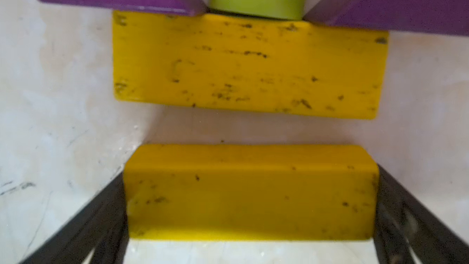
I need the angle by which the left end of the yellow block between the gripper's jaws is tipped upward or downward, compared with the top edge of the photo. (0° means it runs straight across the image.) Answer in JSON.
{"direction": "down", "degrees": 2}
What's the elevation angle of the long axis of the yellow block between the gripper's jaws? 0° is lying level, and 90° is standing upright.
0 degrees
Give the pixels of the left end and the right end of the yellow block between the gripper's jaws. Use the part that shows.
(118,200) and (383,189)
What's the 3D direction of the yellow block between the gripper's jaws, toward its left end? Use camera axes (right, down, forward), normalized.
[-1.00, 0.03, 0.03]
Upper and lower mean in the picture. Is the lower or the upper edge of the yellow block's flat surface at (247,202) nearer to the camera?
the upper edge
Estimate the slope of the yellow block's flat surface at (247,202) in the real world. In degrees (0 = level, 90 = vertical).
3 degrees
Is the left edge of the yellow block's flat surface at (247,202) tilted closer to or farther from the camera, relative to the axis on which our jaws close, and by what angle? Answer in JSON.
{"direction": "closer", "degrees": 1}
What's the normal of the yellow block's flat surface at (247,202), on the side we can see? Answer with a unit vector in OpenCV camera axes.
[-0.02, 0.40, -0.92]
